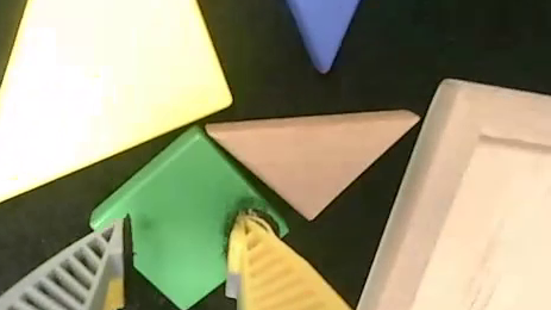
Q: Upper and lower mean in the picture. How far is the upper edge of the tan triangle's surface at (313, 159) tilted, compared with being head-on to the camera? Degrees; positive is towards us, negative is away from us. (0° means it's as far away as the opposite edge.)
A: 22
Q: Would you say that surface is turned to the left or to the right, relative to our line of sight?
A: To the right
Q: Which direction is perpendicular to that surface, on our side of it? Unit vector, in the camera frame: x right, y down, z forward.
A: [0.31, 0.33, -0.89]
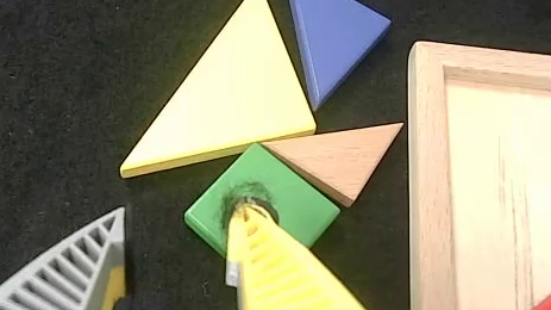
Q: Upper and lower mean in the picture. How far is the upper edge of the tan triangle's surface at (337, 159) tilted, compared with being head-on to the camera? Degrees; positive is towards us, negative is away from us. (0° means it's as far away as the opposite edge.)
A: -26
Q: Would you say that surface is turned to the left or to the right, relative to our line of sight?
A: To the right
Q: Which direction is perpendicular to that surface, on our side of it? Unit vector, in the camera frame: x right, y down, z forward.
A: [0.23, -0.41, -0.88]
